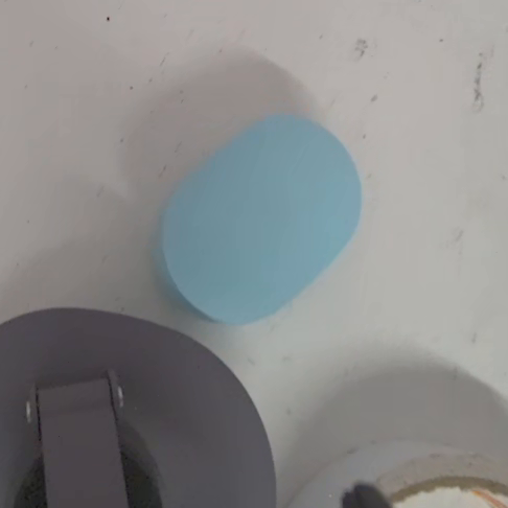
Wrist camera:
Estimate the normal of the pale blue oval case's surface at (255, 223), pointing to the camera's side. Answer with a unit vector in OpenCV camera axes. (0.32, -0.11, -0.94)
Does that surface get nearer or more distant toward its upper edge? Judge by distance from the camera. More distant.
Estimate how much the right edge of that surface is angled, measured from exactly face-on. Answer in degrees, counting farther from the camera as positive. 19
